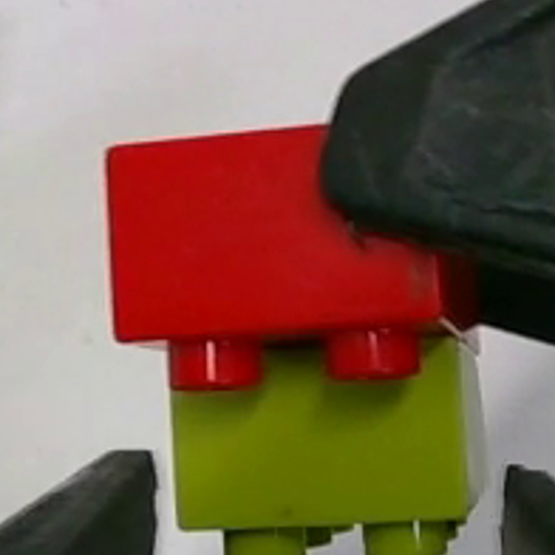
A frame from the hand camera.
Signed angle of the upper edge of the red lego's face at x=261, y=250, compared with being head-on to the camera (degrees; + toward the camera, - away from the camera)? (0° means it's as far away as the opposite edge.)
-3

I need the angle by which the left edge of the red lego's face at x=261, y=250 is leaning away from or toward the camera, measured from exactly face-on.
16 degrees away

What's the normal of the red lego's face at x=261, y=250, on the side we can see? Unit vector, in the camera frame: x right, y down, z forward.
(-0.26, -0.03, -0.97)

